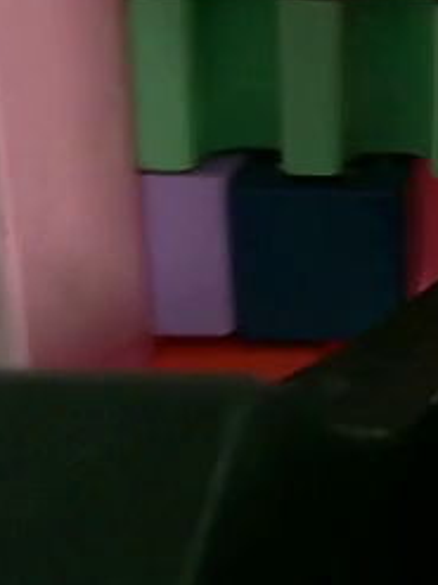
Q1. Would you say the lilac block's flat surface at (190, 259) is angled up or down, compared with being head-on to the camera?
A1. down

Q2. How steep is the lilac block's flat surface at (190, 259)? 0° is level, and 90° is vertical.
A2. 61°

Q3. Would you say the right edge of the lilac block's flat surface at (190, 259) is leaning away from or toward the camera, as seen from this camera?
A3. toward

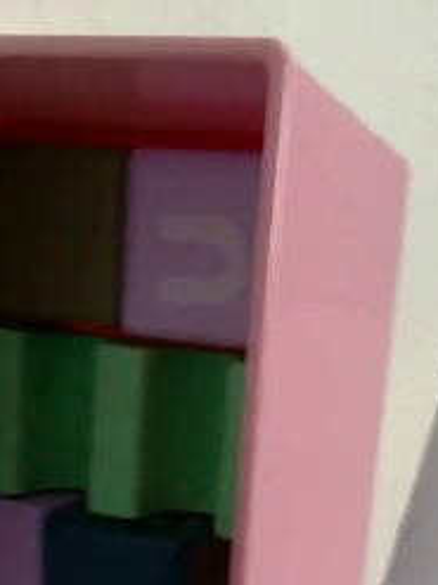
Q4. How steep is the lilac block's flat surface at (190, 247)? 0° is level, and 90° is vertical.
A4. 90°

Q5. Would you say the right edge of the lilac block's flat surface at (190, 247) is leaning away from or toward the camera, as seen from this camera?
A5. toward

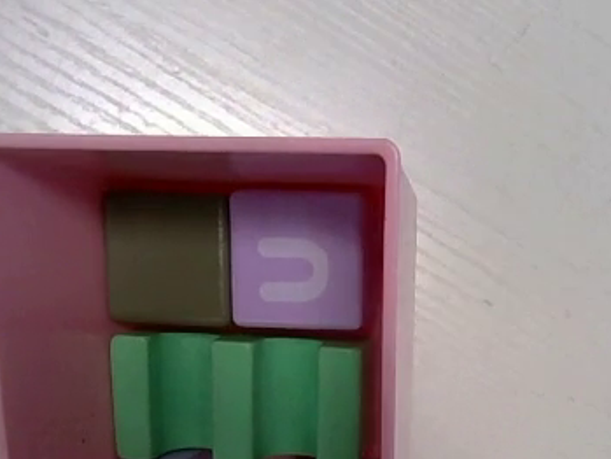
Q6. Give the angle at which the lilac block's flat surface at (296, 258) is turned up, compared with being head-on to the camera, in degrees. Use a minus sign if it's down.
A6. -4

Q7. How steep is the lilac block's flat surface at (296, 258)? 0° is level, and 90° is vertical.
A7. 20°

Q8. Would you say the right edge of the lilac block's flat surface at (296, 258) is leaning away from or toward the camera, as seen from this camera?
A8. toward

